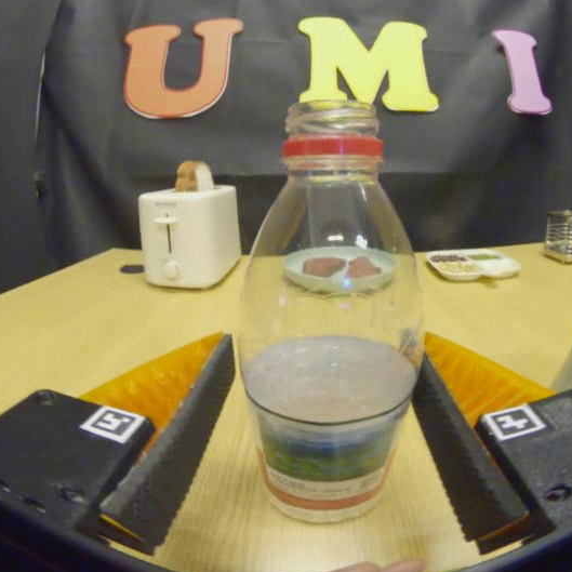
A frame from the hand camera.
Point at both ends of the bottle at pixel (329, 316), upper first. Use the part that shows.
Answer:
(337, 100) and (314, 521)
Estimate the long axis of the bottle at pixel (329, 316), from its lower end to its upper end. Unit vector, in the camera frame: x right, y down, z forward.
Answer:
x=0.04, y=-0.99, z=-0.14
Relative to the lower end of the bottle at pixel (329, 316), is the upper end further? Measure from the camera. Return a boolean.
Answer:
false
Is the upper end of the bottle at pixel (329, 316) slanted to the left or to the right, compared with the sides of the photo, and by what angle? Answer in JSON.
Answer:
{"direction": "right", "degrees": 3}
